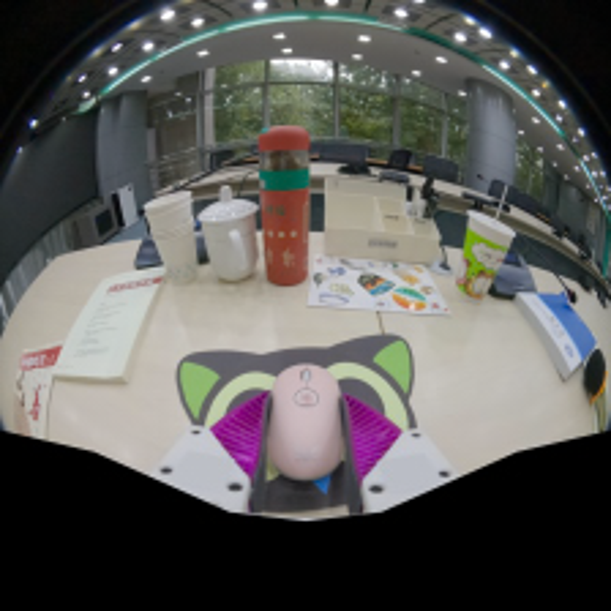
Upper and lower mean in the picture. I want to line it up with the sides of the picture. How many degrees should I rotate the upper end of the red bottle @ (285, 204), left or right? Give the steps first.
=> Ends: upper (284, 126); lower (287, 285)
Result: turn it 1° right
